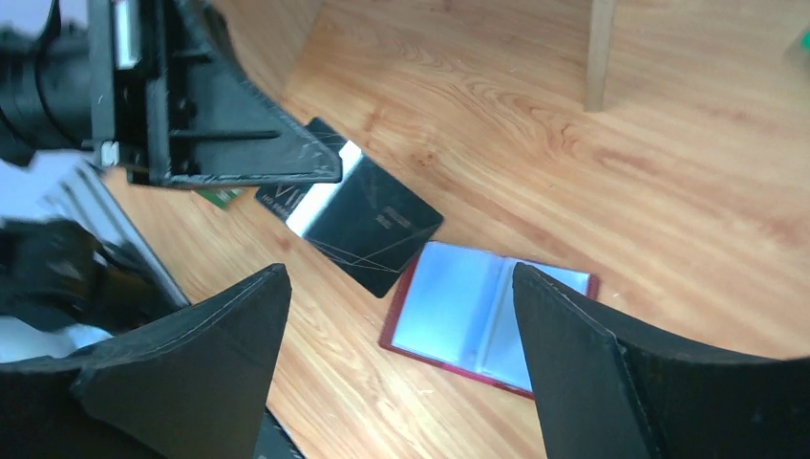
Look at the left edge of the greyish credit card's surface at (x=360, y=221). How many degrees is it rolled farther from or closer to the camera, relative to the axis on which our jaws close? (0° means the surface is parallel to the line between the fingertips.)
Farther from the camera by 1 degree

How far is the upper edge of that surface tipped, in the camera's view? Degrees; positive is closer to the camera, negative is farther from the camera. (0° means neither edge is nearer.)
-3

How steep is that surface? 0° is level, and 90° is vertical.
29 degrees

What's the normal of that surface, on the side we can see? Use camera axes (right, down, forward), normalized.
(-0.02, -0.03, -1.00)

